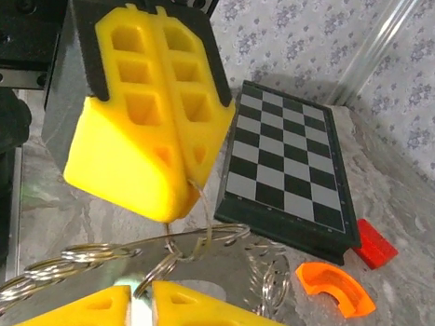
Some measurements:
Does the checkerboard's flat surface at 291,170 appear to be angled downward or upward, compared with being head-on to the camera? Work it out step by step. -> Normal (right, down, forward): x=0.33, y=-0.73, z=-0.60
Result: up
